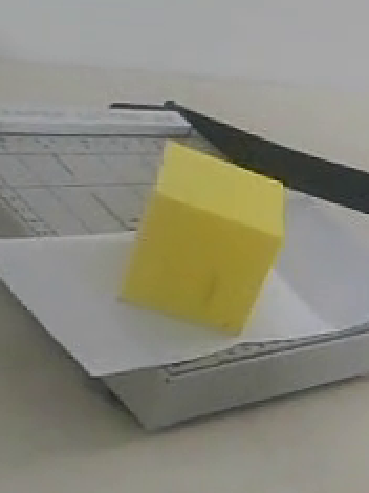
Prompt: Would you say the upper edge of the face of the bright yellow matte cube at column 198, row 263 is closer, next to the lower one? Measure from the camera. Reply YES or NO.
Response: YES

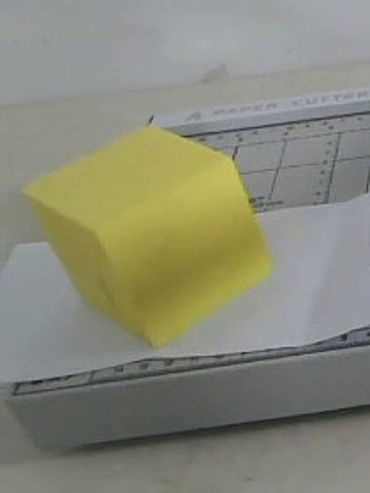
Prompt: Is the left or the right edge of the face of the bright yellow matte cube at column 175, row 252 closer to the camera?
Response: left

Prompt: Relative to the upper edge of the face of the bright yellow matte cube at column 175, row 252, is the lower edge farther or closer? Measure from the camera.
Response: farther

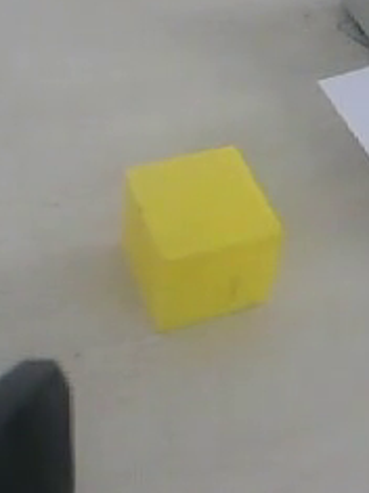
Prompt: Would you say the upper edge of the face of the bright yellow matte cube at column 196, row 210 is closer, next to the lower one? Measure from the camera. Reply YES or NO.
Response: NO

